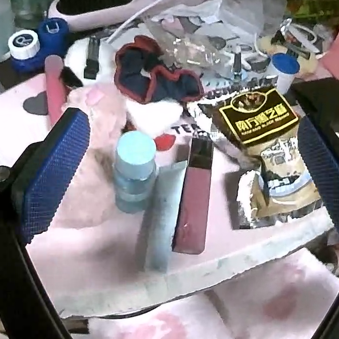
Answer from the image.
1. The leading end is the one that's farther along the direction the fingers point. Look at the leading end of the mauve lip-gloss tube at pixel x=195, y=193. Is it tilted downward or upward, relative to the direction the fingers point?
Up.
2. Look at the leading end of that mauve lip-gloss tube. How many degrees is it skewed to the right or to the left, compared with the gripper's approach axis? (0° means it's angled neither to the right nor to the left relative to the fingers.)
8 degrees right.
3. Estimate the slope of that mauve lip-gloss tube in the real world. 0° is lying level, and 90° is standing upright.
1 degree.
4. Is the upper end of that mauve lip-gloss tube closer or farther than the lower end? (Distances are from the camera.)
Farther.
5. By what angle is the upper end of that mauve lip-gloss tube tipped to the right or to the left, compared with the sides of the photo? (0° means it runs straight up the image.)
7 degrees right.
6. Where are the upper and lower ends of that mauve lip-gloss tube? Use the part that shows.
x=203, y=132 and x=187, y=254
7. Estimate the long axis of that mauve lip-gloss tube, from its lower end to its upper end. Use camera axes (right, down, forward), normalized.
(0.16, -0.87, 0.46)
